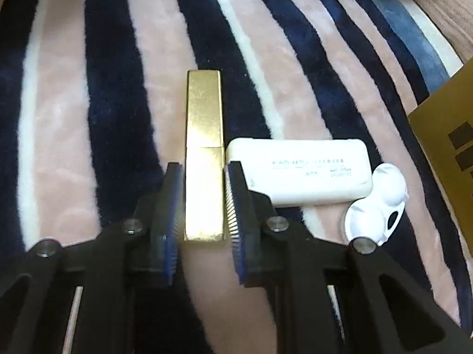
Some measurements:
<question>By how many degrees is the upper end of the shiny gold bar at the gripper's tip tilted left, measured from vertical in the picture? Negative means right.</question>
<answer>0</answer>
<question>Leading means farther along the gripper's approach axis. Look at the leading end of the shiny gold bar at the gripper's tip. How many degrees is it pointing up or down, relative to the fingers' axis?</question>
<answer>up by 43 deg</answer>
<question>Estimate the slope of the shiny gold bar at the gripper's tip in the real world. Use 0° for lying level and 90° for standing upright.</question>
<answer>2 deg</answer>
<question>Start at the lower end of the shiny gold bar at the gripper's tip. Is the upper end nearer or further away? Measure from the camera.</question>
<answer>further away</answer>
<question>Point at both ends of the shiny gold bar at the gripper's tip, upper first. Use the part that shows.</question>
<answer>(205, 69) and (205, 242)</answer>
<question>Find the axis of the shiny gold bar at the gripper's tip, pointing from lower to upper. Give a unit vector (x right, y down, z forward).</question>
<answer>(-0.04, -0.97, 0.25)</answer>
